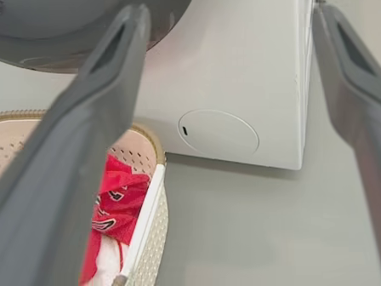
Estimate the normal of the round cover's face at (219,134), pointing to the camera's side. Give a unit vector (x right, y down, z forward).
x=-0.24, y=0.80, z=-0.54
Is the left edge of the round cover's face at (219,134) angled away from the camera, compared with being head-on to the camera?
yes
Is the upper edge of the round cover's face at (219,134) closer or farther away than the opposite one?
closer
